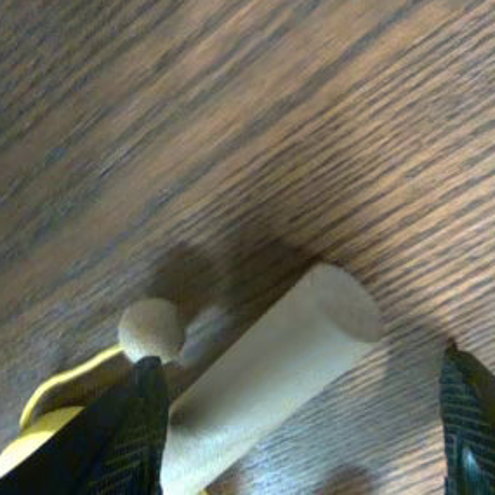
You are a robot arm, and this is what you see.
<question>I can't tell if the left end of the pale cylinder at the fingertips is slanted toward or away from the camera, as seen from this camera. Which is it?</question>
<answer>away</answer>
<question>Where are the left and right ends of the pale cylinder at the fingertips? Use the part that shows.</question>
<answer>x=156, y=479 and x=363, y=289</answer>
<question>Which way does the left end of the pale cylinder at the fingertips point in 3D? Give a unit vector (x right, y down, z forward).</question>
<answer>x=-0.59, y=0.64, z=0.49</answer>
